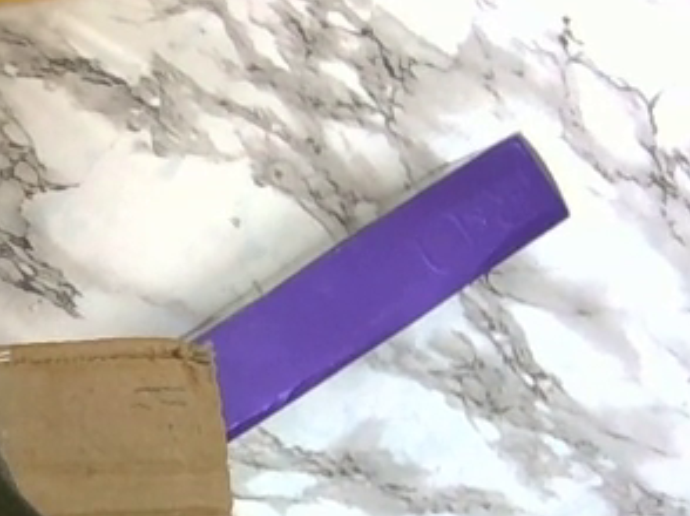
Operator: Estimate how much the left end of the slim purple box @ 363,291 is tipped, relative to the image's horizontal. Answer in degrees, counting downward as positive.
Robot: 35
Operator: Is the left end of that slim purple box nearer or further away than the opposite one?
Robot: Nearer.
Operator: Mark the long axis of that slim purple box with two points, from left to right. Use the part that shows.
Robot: 204,405 and 545,161
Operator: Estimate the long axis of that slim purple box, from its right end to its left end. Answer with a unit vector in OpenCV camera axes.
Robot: (-0.73, 0.55, -0.42)
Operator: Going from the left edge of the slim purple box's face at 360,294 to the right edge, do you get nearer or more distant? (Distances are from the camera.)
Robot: More distant.
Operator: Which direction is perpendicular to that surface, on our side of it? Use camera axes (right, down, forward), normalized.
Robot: (0.38, -0.19, -0.91)
